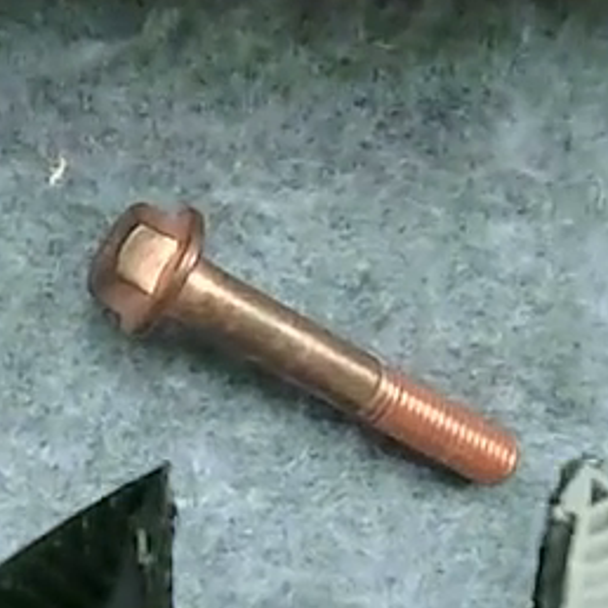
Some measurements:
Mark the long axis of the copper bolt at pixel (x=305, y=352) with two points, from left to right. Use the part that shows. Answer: (x=105, y=236) and (x=512, y=472)
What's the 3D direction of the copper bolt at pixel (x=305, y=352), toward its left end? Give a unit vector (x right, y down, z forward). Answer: x=-0.79, y=-0.48, z=-0.40
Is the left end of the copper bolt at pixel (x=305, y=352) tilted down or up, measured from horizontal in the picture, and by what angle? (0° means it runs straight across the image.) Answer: Up by 30°
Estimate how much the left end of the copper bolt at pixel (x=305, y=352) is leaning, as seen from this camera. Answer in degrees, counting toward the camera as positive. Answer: 26
